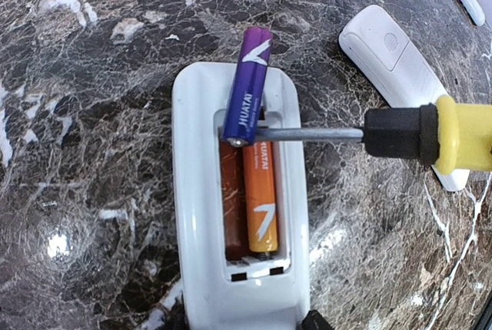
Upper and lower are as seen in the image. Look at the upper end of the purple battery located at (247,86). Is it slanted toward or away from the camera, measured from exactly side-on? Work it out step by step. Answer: Ends: upper (260,27); lower (235,146)
Axis, lower to upper (right, down, forward): (0.18, -0.96, 0.21)
Result: away from the camera
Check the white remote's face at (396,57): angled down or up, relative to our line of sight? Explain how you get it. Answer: Normal (right, down, forward): (0.29, -0.15, -0.94)
Result: up
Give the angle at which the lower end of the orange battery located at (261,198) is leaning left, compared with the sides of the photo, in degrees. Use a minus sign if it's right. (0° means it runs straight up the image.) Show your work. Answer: Ends: lower (263,253); upper (258,142)
Result: -3
